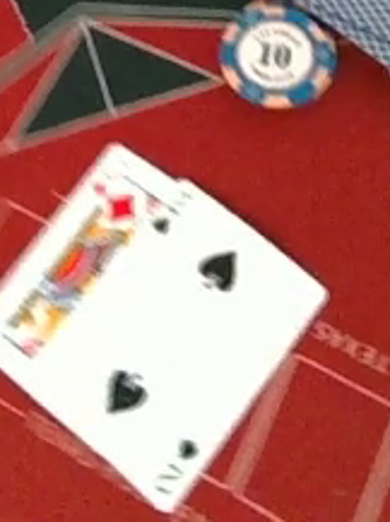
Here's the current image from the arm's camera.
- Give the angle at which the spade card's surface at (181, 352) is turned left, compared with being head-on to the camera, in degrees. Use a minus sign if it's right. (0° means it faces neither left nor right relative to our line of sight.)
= 4
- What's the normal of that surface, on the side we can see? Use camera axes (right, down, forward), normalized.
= x=-0.05, y=-0.22, z=-0.97
